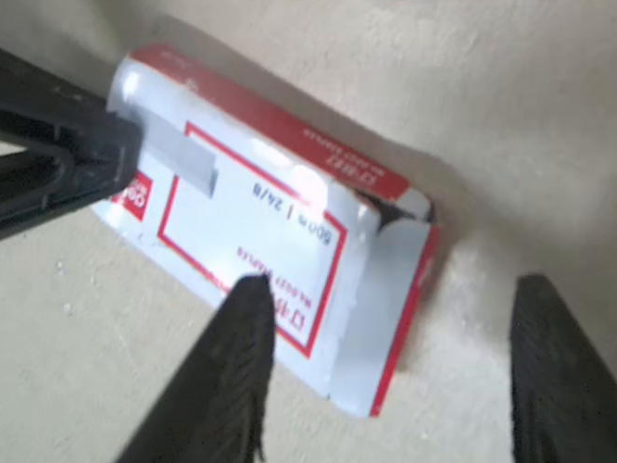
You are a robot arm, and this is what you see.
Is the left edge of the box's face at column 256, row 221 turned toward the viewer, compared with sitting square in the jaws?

nope

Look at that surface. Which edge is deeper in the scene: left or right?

the left edge

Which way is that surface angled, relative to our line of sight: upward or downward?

downward

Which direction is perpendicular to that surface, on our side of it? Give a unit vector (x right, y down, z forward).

[-0.56, 0.30, -0.77]

